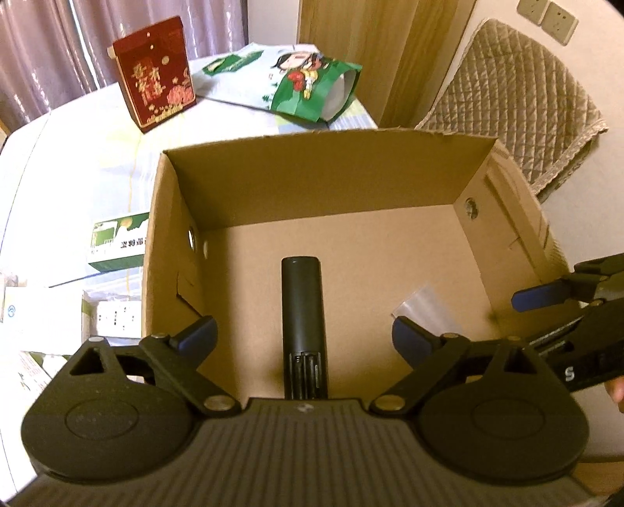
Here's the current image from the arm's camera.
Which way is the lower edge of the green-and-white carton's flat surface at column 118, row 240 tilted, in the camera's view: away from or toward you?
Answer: toward
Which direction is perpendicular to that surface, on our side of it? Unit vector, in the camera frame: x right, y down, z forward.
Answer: [0.11, -0.39, -0.92]
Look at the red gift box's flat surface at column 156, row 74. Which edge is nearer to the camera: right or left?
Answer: left
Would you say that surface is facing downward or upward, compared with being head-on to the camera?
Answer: down
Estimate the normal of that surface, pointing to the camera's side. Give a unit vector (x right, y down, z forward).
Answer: [0.68, 0.68, -0.28]
